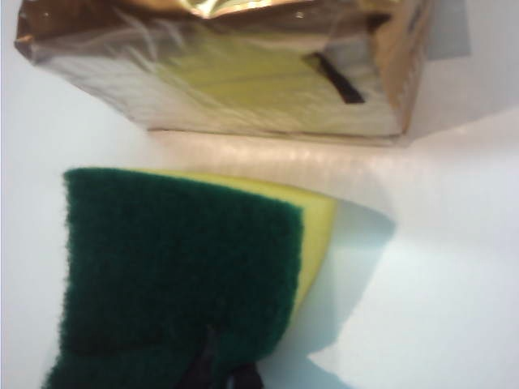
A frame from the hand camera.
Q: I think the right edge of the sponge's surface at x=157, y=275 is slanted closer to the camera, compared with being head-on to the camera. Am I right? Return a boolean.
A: True
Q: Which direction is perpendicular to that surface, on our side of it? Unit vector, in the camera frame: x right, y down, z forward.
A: [-0.35, -0.09, -0.93]
